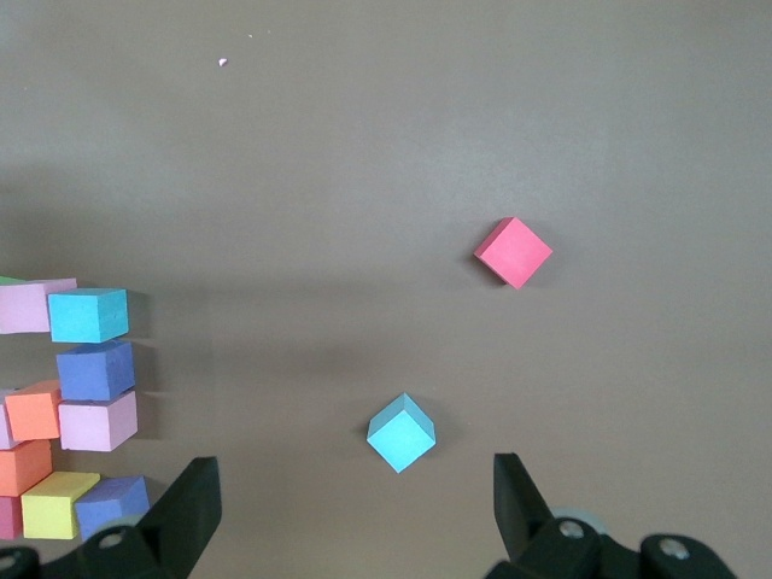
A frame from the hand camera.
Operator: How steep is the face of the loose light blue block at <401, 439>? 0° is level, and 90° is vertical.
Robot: 1 deg
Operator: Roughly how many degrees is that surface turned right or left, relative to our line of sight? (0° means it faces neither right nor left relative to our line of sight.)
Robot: 2 deg left
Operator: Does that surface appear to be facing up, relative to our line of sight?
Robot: no
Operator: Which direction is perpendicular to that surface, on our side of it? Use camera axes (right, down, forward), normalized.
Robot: [-0.06, 0.14, -0.99]
